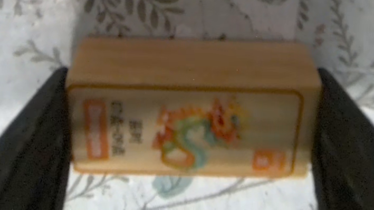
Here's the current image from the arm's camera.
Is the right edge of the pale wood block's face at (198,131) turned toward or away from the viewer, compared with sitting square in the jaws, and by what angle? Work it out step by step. Normal (right, down, forward): (-0.01, 0.69, -0.72)
Line between the fingertips: (1.00, 0.00, -0.01)
Result: 0 degrees
